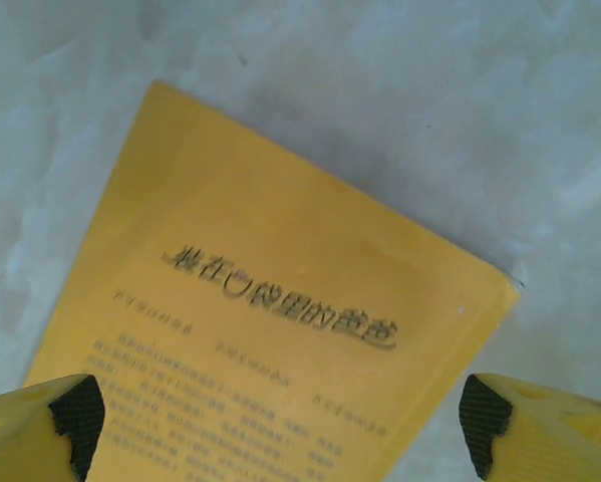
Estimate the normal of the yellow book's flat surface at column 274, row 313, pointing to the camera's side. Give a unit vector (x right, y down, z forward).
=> (-0.02, 0.20, -0.98)
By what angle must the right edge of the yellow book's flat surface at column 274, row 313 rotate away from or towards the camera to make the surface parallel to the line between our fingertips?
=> turn it 4 degrees away from the camera
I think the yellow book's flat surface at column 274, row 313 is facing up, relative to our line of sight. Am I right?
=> no
